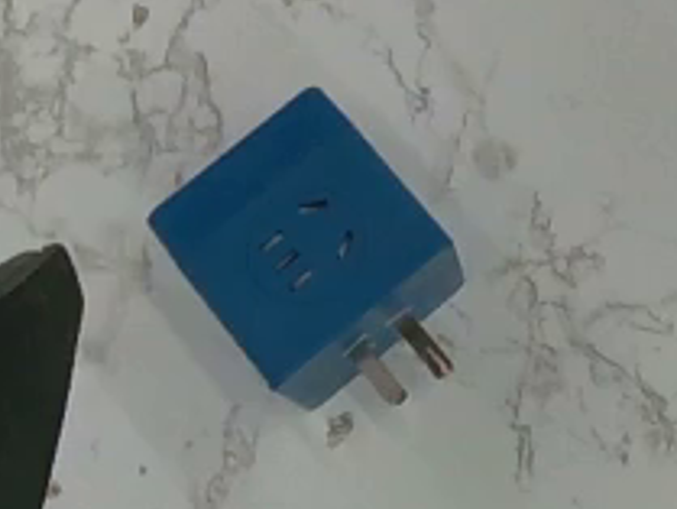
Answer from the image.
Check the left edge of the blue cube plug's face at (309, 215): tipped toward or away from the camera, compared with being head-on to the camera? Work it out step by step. Normal (right, down, forward): (-0.17, -0.20, -0.97)
Result: away
